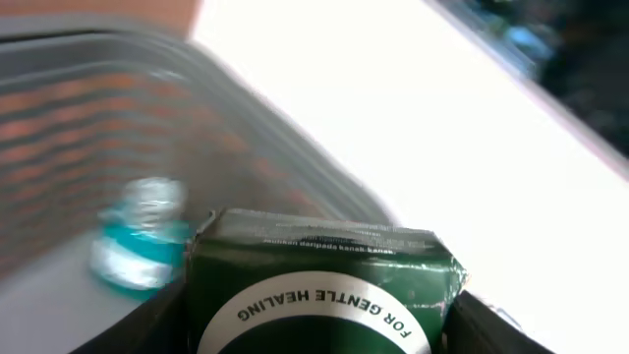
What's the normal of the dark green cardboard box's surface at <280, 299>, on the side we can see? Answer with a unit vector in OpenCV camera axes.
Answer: [-0.03, 0.13, -0.99]
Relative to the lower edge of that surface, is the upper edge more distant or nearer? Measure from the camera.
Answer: nearer
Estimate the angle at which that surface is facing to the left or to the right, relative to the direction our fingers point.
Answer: 1° to the left
